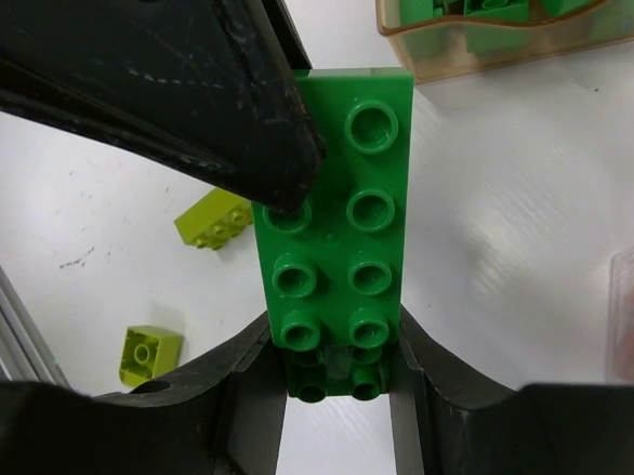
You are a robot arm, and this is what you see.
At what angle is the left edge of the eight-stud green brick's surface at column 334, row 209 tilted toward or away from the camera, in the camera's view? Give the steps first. Normal (right, down, forward): x=-0.03, y=0.51, z=-0.86
Result: 0°.
